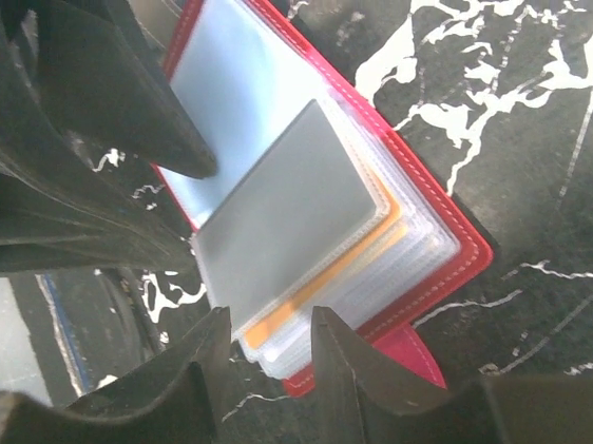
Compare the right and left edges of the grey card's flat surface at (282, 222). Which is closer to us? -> Right
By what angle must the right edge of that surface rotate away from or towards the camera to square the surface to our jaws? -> Turn it 45 degrees away from the camera
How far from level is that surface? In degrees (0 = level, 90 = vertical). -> 9 degrees
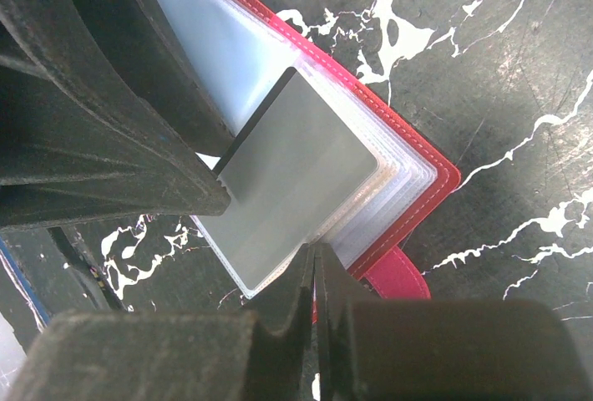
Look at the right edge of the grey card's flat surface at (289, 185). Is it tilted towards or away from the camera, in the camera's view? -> Towards
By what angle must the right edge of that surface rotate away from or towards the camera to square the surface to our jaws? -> Turn it 29 degrees away from the camera
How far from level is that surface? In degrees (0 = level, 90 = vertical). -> 4 degrees
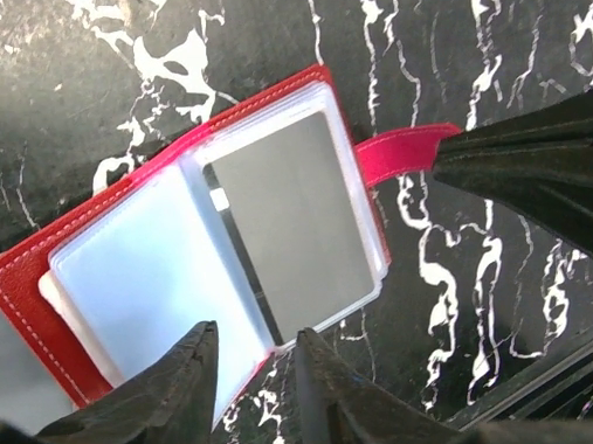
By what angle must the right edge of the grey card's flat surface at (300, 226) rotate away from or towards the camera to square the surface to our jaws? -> Turn it 25 degrees towards the camera
